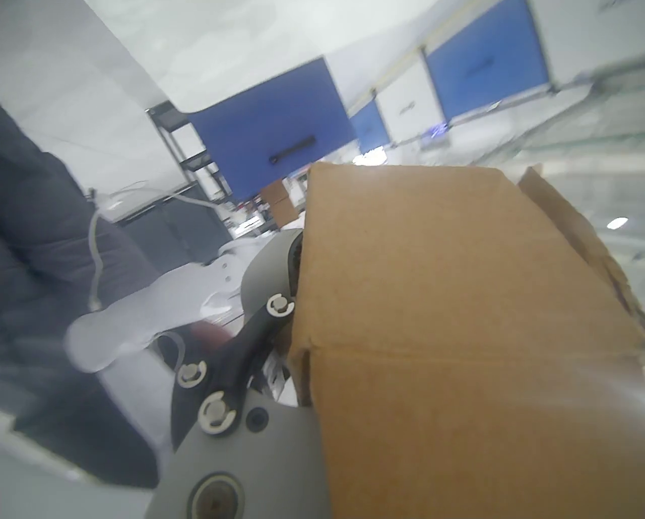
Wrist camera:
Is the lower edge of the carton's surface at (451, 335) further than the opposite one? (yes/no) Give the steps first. Normal (right, down, forward): [0.07, -0.58, -0.81]
Result: no
